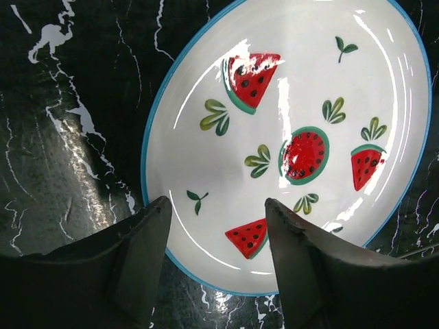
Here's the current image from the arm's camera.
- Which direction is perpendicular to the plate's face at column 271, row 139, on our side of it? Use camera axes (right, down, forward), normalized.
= x=0.31, y=0.33, z=-0.89
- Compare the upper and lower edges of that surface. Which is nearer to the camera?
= upper
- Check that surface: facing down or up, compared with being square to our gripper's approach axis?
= up
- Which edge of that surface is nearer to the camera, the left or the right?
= left
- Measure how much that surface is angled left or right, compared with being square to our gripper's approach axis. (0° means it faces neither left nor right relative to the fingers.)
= 20° right
